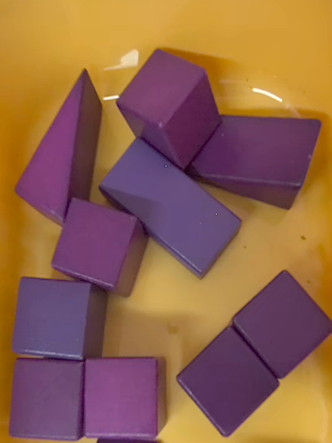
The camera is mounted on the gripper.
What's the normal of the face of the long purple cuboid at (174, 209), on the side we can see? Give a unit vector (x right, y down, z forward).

[-0.09, -0.29, -0.95]

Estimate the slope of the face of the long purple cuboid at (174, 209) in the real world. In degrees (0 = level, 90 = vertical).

1°

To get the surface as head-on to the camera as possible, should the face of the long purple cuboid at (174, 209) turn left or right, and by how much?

turn it 4° right

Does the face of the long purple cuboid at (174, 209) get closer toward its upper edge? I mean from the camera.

nope

